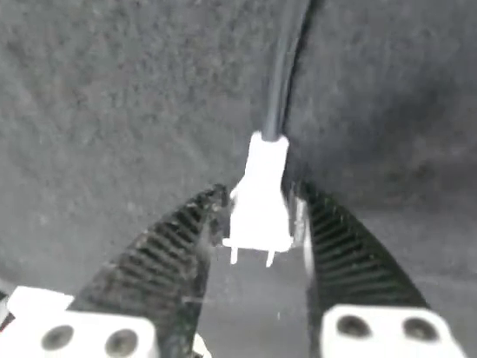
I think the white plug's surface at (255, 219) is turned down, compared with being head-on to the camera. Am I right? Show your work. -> Normal (right, down, forward): [-0.21, 0.28, -0.94]
Result: yes
